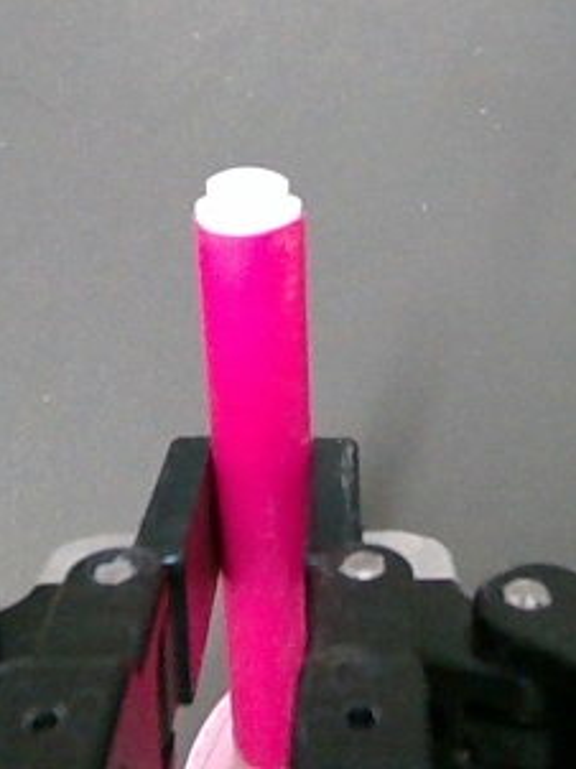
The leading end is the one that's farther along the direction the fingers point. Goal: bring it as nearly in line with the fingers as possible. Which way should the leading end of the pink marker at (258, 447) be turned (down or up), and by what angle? turn it 72° up
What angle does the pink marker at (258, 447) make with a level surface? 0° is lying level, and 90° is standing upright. 50°
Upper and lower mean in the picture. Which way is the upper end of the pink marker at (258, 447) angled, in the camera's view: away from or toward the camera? toward
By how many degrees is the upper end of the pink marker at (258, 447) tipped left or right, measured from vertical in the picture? 2° left
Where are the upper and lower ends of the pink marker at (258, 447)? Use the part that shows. (246, 168) and (272, 768)
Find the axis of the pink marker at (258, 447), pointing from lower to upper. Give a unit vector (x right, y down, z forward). (-0.03, -0.82, -0.57)
